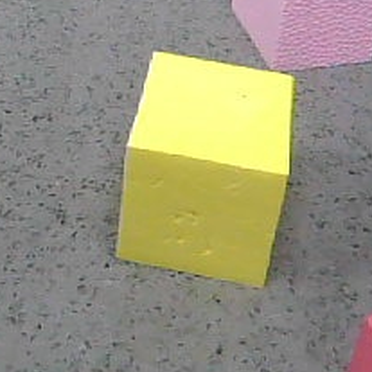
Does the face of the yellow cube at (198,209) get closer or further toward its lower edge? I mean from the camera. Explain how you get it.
Normal (right, down, forward): x=-0.14, y=0.70, z=-0.70
Result: Further
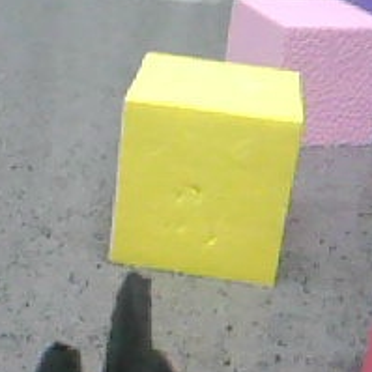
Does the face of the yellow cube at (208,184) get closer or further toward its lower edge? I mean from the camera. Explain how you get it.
Normal (right, down, forward): x=-0.09, y=0.39, z=-0.92
Result: Further
